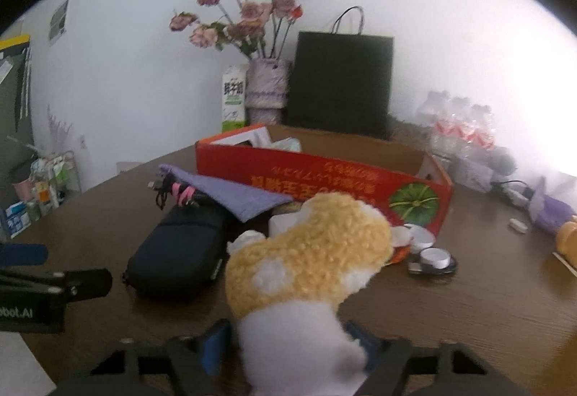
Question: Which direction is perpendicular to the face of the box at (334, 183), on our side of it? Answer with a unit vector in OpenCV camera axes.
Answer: x=-0.34, y=0.38, z=-0.86

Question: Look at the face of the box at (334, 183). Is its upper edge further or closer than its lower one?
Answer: closer

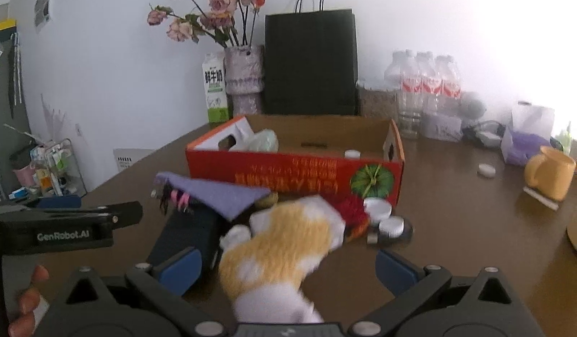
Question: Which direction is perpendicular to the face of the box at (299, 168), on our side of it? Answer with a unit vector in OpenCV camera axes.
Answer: x=-0.28, y=0.44, z=-0.85

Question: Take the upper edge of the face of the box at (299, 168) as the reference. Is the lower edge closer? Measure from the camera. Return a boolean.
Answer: false

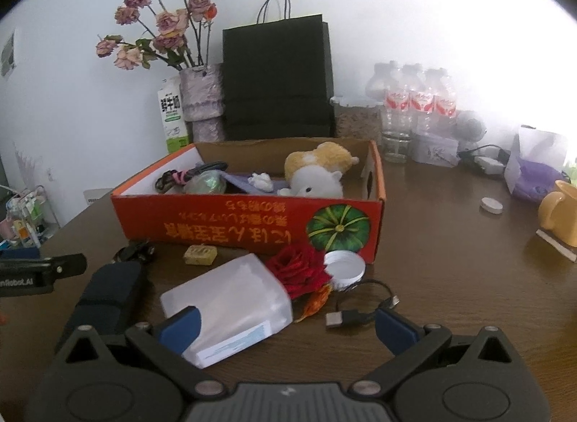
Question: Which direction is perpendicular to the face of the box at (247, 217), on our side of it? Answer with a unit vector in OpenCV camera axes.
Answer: x=-0.23, y=0.51, z=-0.83

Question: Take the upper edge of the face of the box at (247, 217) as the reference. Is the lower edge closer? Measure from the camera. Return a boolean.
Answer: false

